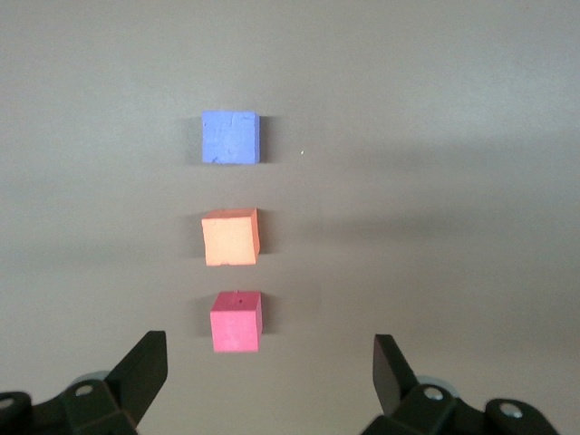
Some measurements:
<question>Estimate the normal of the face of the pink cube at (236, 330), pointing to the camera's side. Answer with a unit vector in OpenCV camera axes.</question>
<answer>[-0.03, 0.22, -0.98]</answer>
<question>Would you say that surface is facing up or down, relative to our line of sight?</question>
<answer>down</answer>
